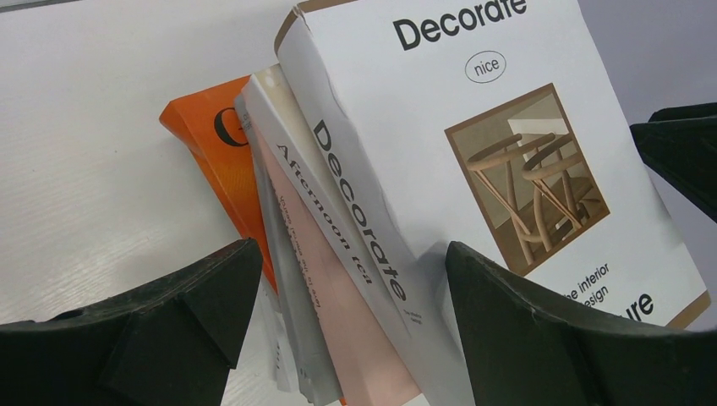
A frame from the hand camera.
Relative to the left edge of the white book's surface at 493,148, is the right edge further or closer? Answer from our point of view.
further
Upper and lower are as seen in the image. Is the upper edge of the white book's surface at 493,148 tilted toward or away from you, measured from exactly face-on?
away from me
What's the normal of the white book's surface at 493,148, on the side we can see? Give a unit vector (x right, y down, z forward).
[0.30, -0.15, -0.94]
